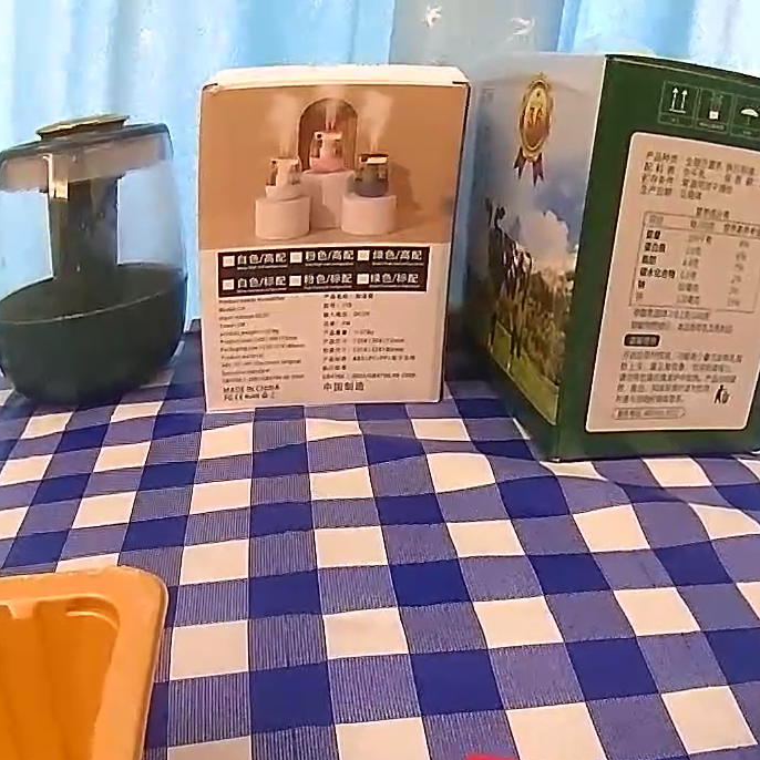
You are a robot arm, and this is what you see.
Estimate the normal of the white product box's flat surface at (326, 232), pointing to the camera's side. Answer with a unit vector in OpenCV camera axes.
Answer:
(0.02, 0.36, -0.93)
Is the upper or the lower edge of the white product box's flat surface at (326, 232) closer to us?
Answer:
Upper.
